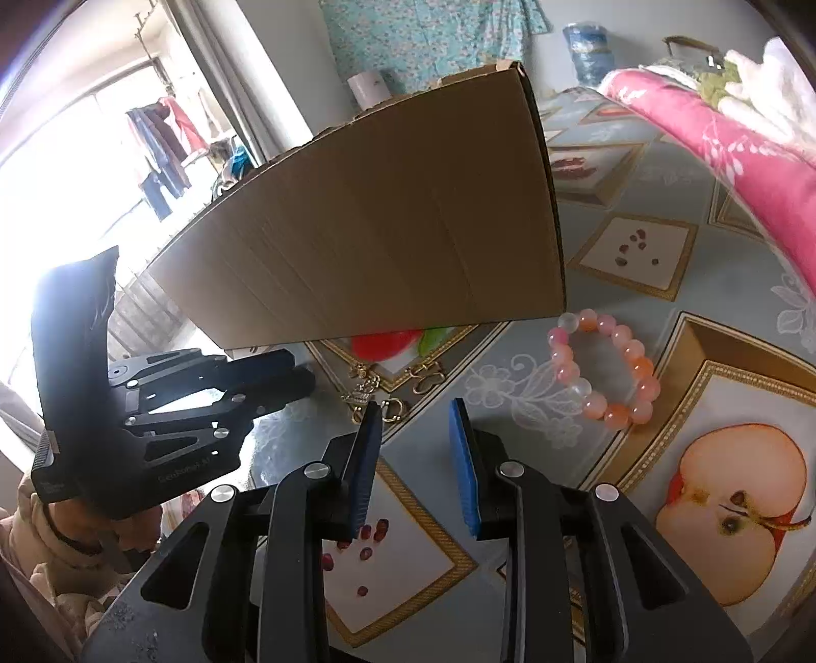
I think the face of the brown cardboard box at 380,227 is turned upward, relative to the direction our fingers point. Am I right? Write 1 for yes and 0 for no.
0
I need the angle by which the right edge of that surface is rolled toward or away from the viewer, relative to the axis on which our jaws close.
12 degrees toward
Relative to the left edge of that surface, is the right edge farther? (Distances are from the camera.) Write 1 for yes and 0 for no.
0
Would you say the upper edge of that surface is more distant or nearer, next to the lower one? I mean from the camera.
nearer
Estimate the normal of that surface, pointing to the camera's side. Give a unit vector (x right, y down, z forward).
(-0.22, 0.78, -0.59)
